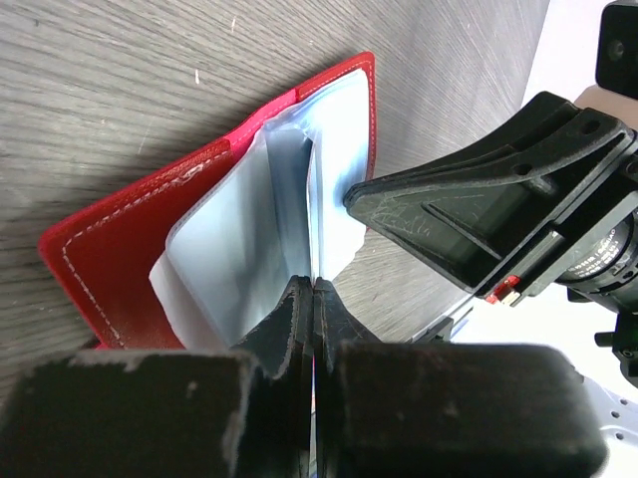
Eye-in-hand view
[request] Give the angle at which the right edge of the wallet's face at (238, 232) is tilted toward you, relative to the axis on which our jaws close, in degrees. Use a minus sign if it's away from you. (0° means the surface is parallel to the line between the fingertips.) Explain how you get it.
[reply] Normal (right, down, forward): (0.80, 0.22, -0.56)
Line between the fingertips: (1.00, 0.00, 0.01)
Result: -52
